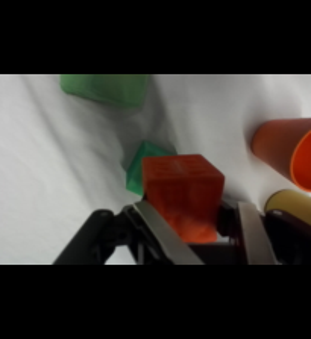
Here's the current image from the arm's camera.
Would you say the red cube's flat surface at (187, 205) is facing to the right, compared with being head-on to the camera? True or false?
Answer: True
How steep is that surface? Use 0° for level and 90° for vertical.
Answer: 1°
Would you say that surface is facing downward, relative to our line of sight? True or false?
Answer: True
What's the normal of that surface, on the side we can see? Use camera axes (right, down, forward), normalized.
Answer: (0.14, 0.30, -0.94)
